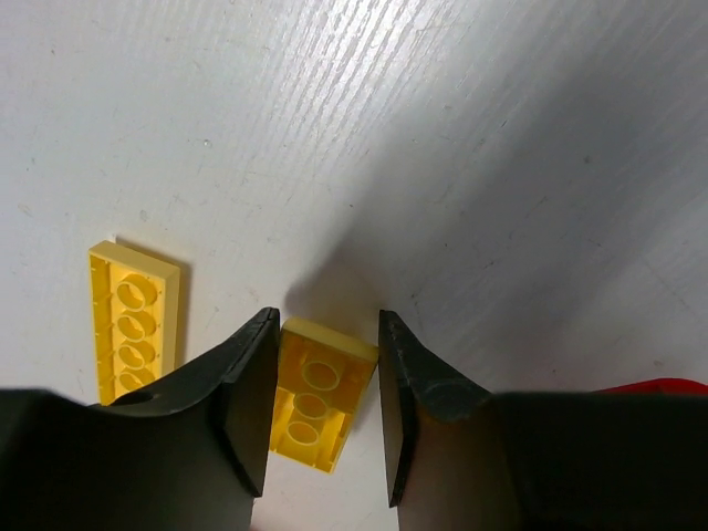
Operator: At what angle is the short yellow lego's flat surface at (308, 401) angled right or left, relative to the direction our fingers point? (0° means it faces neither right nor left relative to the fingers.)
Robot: Left by 11°.
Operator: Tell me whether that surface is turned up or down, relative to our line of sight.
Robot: Down.
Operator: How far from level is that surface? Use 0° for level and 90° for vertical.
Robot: 10°.
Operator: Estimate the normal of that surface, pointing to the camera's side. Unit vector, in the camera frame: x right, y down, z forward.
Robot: [-0.15, 0.33, -0.93]
